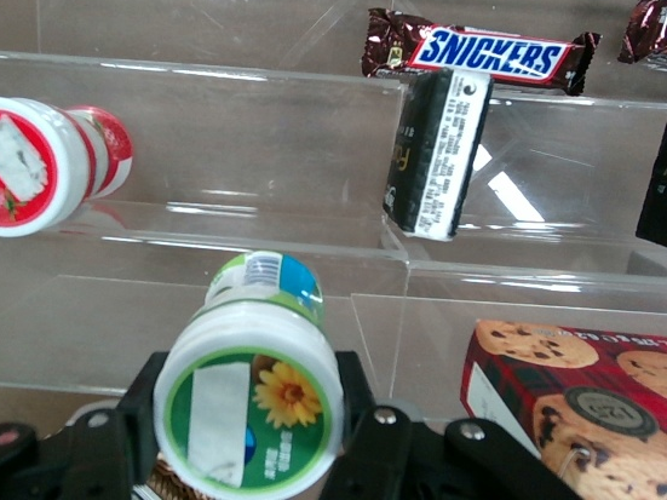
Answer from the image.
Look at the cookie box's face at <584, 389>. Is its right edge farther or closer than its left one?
Farther.
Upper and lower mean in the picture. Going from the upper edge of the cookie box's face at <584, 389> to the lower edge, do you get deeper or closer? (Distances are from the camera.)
Closer.
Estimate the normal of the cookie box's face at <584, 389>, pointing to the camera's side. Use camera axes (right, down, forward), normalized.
(0.07, -0.95, -0.29)
